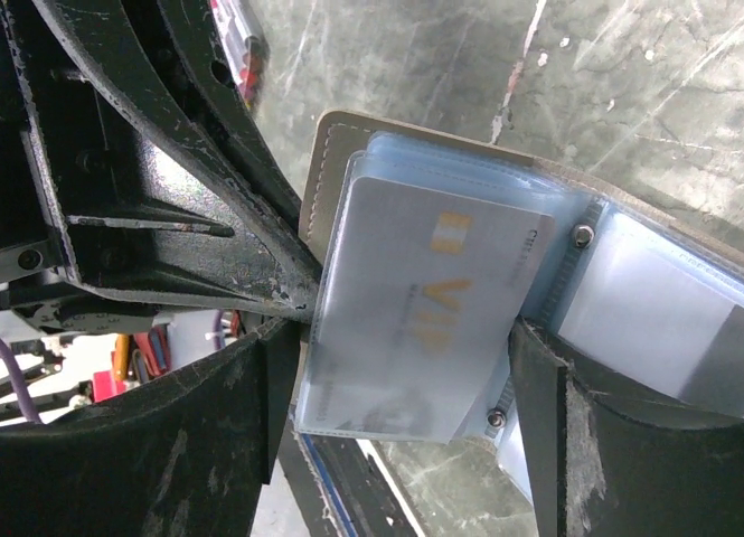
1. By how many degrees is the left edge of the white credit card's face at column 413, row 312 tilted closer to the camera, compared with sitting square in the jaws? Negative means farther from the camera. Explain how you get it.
Normal (right, down, forward): (0.01, 0.47, -0.88)
Line between the fingertips: (0.99, 0.00, -0.11)
Result: 6
